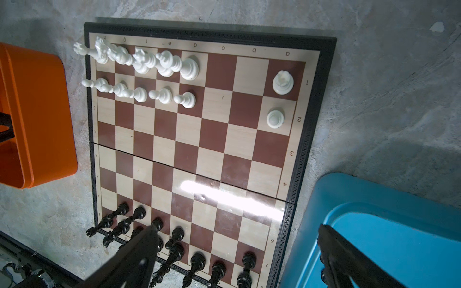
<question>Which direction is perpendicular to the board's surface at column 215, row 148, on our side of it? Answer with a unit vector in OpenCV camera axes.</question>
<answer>x=-0.31, y=0.18, z=-0.93</answer>
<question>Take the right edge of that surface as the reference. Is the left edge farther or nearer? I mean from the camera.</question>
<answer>Farther</answer>
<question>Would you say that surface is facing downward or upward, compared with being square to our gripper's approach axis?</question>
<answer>Up</answer>
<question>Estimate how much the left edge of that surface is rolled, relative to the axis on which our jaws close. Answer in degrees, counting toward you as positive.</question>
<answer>-17</answer>
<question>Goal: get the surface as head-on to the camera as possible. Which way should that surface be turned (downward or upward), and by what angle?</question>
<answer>Turn it 13° up</answer>
